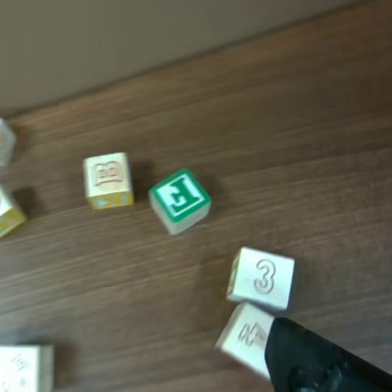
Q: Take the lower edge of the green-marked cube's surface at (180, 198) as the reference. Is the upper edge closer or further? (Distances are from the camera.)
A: further
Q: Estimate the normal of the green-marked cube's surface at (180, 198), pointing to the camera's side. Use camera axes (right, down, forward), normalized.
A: (0.05, -0.33, -0.94)
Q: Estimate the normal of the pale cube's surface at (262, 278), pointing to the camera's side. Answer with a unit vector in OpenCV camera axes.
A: (0.08, -0.31, -0.95)
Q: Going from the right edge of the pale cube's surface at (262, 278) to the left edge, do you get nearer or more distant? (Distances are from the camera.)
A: nearer
